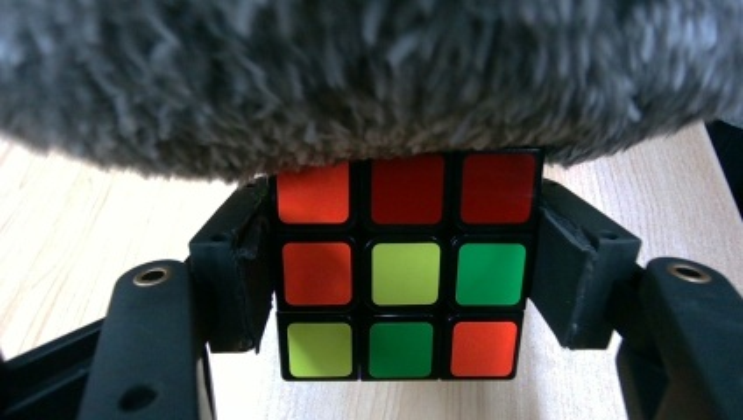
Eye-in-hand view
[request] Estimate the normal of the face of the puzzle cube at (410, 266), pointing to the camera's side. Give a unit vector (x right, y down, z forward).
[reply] [-0.01, 0.26, -0.97]
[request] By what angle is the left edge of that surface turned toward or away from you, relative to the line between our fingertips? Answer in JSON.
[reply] {"direction": "away", "degrees": 1}
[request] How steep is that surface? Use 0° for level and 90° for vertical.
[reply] 45 deg
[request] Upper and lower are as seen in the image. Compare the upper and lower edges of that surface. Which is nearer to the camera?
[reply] upper
